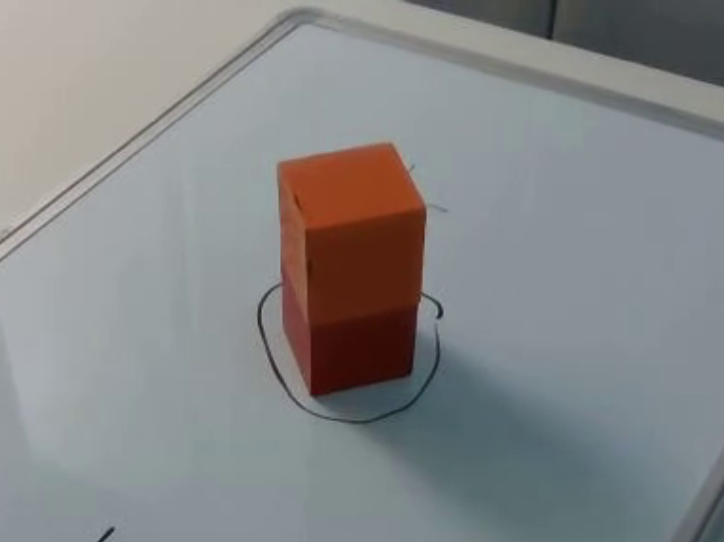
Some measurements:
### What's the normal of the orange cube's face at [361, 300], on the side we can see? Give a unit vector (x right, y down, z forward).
[0.26, 0.65, -0.71]

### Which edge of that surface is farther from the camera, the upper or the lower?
The lower edge.

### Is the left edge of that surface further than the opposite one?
No.

